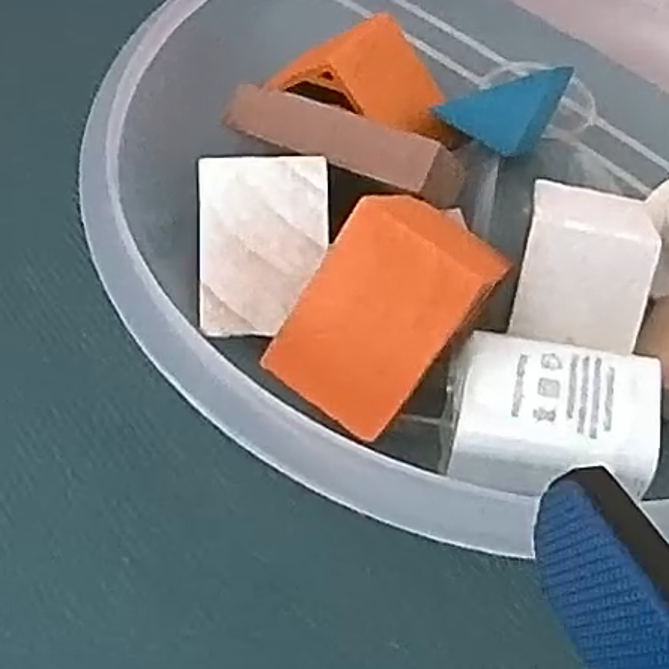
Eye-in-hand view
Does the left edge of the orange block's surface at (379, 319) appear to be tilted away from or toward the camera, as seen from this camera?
Away
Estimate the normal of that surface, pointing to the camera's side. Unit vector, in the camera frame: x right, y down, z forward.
[-0.31, 0.14, -0.94]
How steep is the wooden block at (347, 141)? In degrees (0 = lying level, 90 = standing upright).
5 degrees
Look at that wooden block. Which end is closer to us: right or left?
Right
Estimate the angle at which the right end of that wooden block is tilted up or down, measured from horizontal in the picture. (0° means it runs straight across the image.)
Down by 19 degrees
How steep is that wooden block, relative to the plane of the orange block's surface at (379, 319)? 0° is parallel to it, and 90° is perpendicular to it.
8 degrees
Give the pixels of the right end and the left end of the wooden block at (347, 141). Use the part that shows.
(464, 182) and (229, 101)
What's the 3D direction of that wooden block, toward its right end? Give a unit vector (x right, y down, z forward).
[0.84, 0.39, -0.37]
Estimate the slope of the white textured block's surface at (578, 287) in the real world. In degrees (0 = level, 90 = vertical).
58 degrees
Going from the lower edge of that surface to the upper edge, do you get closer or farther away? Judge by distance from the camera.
Closer
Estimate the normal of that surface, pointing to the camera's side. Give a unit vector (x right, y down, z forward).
[-0.21, 0.33, -0.92]
